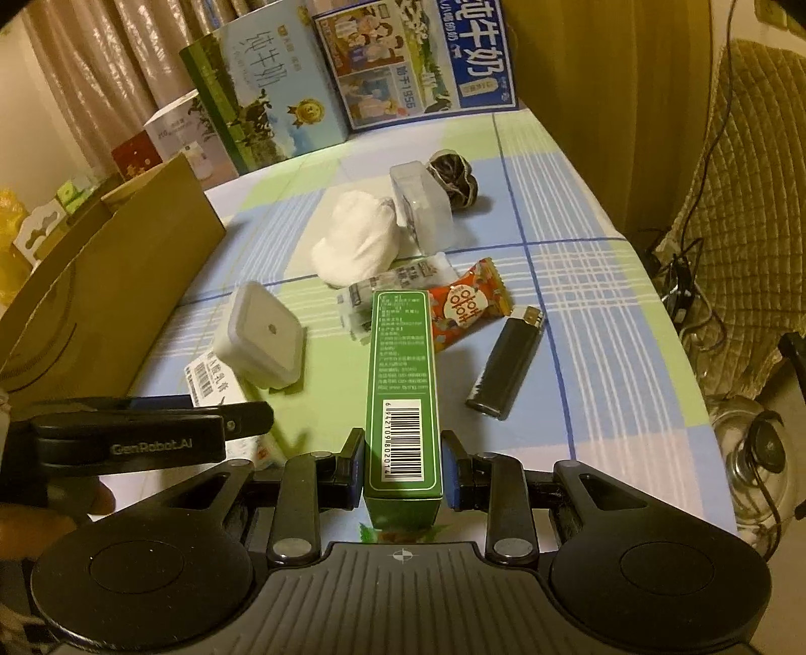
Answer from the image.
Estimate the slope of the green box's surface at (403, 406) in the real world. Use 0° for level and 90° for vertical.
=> 11 deg.
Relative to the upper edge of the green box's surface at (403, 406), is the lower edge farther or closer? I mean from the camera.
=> Closer.
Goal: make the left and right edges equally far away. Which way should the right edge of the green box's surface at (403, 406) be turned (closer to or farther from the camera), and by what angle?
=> Turn it 2 deg farther from the camera.
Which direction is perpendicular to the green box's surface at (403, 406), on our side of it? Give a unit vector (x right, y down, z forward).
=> x=-0.04, y=-0.64, z=-0.77
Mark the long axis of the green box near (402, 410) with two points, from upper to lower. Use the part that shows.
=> (402, 290) and (402, 530)
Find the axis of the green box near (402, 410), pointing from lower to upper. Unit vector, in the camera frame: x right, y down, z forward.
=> x=0.00, y=-0.77, z=0.64
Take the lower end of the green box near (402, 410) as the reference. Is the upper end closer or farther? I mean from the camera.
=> Farther.
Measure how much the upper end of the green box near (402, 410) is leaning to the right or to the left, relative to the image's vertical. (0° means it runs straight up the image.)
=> 0 deg.
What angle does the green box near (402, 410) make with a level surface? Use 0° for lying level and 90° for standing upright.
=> 1 deg.
